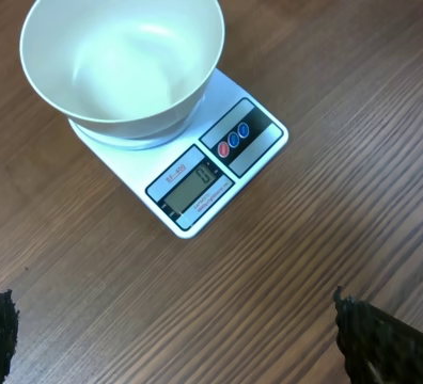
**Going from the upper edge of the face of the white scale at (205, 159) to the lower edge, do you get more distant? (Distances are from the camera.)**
Nope.

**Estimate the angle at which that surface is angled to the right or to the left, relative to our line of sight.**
To the right by 5 deg.

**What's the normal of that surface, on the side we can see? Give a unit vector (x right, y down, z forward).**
(0.10, -0.24, -0.97)

